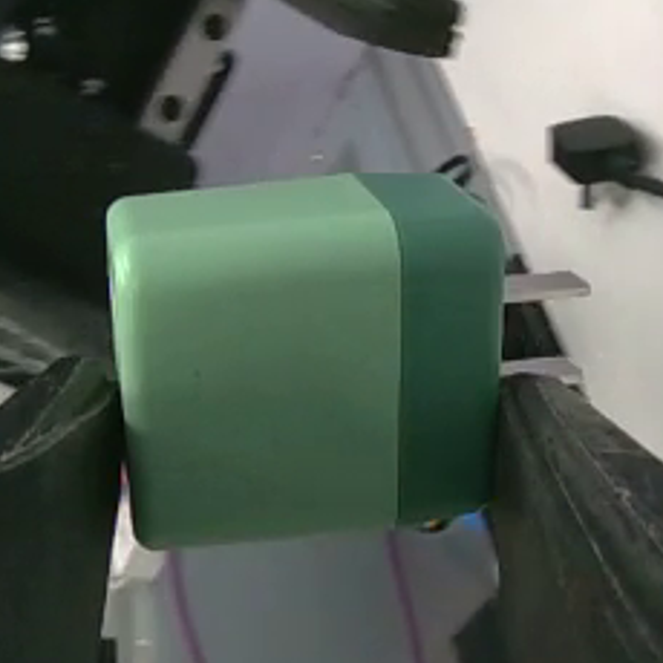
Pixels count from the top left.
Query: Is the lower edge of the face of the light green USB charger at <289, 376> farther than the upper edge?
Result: yes
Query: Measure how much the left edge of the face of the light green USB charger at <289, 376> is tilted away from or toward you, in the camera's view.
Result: 7 deg toward
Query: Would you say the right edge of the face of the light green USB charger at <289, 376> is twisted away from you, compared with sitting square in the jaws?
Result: yes
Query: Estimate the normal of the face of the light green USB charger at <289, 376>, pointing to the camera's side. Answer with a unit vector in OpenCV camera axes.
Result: x=0.15, y=0.29, z=-0.95
